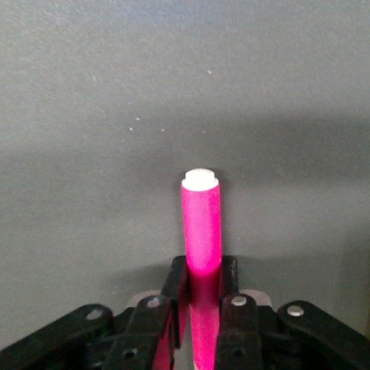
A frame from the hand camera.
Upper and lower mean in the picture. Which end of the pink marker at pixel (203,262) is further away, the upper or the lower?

The lower end

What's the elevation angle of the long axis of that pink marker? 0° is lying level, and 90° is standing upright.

0°

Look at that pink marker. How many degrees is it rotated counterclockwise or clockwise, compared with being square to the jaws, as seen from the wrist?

0°

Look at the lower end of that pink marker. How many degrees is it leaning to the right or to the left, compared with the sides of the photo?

2° to the right

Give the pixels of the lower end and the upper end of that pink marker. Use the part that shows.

(208,369) and (199,168)

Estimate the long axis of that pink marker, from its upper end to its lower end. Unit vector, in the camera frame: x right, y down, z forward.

[0.05, 0.95, 0.32]

